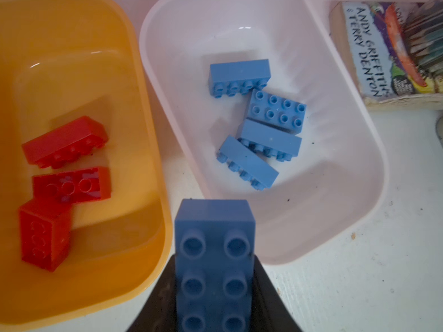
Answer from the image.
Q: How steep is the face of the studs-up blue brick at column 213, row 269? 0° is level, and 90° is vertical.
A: 13°
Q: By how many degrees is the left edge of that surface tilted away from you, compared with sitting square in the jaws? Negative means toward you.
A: 1
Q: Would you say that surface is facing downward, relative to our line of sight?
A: yes
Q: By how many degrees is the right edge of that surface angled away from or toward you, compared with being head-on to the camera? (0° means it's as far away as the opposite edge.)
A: 1° away
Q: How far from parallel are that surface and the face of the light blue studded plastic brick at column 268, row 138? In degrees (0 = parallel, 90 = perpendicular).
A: 13°
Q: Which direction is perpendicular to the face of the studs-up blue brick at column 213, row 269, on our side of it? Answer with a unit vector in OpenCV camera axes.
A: x=0.05, y=0.17, z=-0.98
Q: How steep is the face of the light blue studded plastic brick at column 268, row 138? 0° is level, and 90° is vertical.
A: 1°
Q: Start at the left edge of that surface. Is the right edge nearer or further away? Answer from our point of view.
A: further away
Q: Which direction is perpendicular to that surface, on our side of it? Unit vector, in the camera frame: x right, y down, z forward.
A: x=0.13, y=-0.04, z=-0.99
